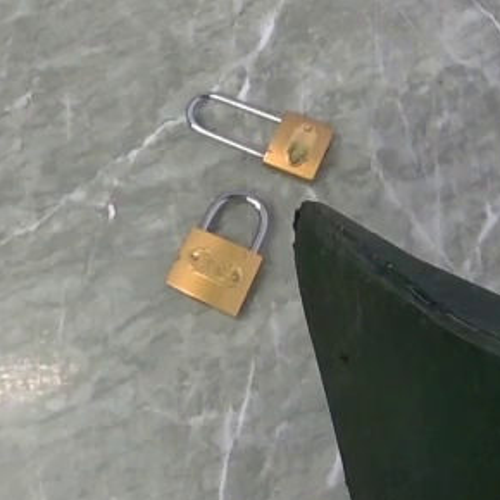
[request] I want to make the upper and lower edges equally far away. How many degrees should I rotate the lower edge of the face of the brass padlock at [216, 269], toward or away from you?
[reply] turn it 12 degrees away from me
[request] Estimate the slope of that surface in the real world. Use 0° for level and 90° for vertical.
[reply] 2 degrees
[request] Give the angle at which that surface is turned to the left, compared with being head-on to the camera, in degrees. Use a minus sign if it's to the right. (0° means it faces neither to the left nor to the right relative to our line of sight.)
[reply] 5
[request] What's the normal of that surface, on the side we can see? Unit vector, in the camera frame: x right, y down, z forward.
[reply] x=-0.04, y=-0.24, z=-0.97
